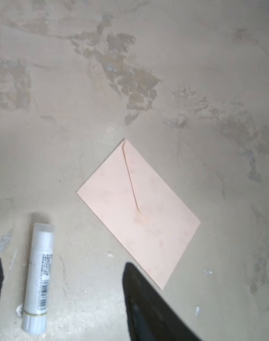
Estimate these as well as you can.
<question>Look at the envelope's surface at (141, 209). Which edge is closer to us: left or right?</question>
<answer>left</answer>
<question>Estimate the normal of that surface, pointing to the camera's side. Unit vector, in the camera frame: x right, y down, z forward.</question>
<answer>x=0.53, y=-0.23, z=-0.81</answer>
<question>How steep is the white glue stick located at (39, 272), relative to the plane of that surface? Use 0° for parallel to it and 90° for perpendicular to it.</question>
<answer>4 deg</answer>
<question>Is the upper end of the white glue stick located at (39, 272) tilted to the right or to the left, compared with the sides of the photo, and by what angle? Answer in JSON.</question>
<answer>{"direction": "right", "degrees": 6}</answer>
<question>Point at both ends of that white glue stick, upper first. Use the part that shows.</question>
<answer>(43, 223) and (32, 334)</answer>
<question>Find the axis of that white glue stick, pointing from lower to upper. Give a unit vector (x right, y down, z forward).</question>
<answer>x=0.01, y=-0.98, z=0.20</answer>
